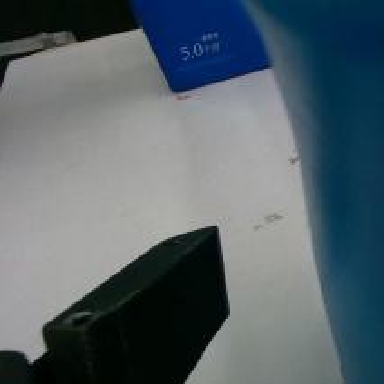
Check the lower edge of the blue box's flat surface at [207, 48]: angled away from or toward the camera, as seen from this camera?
Away
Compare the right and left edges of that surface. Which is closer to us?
Left
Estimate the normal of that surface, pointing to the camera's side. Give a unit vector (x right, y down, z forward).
x=0.16, y=0.56, z=-0.81
